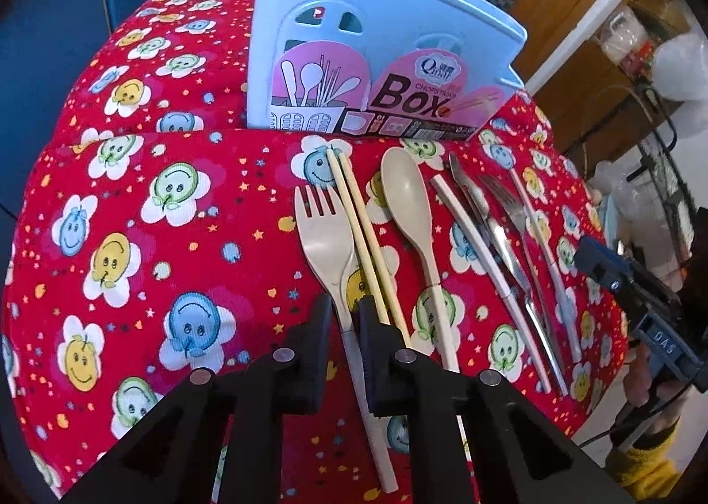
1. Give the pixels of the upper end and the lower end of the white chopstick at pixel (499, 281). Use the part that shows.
(434, 176) and (549, 392)
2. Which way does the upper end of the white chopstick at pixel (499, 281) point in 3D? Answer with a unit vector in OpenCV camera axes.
x=-0.51, y=-0.85, z=0.11
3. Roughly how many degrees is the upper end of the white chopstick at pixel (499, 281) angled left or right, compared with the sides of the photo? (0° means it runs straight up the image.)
Left by 28 degrees.
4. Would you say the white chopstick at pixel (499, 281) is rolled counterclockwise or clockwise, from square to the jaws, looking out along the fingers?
Counterclockwise.
